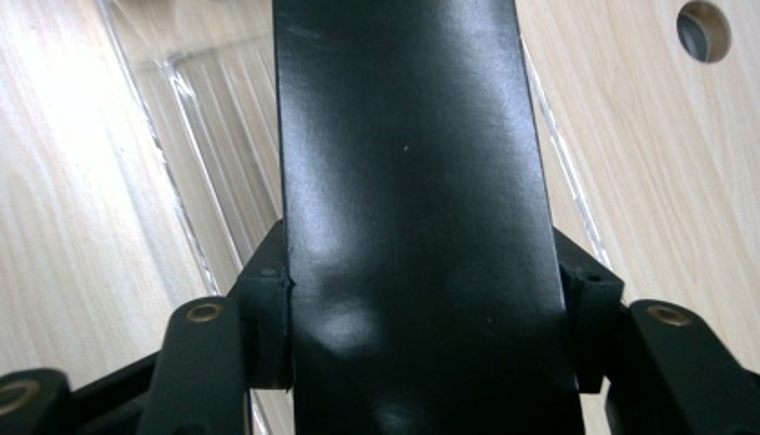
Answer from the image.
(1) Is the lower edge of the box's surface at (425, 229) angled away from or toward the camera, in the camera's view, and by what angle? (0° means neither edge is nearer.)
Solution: toward the camera by 8 deg
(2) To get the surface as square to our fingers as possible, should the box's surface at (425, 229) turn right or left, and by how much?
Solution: 0 deg
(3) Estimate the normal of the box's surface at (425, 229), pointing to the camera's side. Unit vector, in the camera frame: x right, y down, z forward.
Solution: (0.02, -0.16, -0.99)
